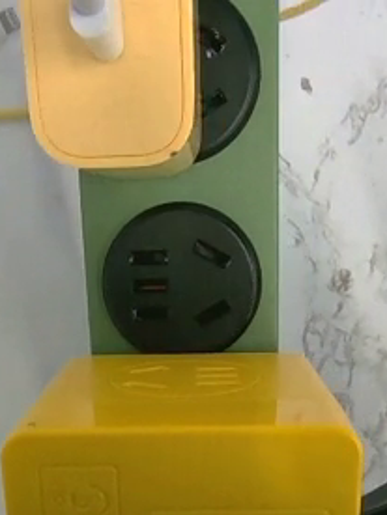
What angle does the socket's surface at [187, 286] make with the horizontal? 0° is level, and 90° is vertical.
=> 34°
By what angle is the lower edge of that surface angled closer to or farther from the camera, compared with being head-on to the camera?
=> 6° farther from the camera
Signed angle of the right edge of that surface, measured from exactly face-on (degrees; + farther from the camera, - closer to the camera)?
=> -1
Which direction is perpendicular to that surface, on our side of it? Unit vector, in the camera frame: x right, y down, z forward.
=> (-0.02, 0.07, -1.00)
